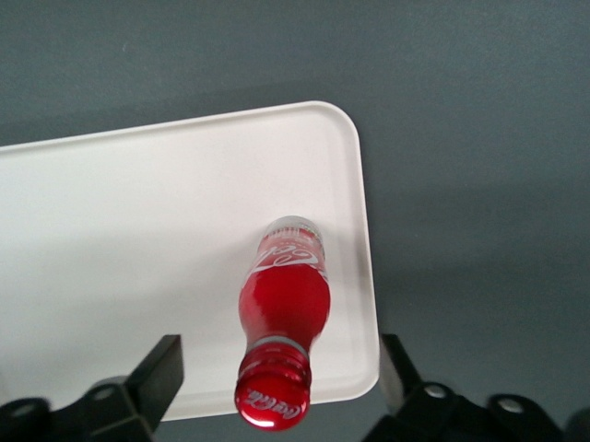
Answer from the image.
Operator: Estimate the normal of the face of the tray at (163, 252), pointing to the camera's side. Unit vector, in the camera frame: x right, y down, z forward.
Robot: (0.00, 0.21, -0.98)
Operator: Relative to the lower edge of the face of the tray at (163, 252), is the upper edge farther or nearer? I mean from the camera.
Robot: Nearer
